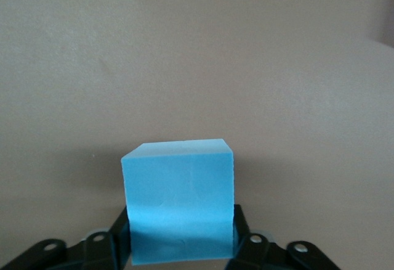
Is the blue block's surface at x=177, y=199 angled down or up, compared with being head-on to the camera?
down
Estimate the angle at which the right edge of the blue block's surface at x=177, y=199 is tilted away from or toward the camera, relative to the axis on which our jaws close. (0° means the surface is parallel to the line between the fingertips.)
4 degrees away from the camera
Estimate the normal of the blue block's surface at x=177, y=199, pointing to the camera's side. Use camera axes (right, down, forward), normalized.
x=0.07, y=0.10, z=-0.99
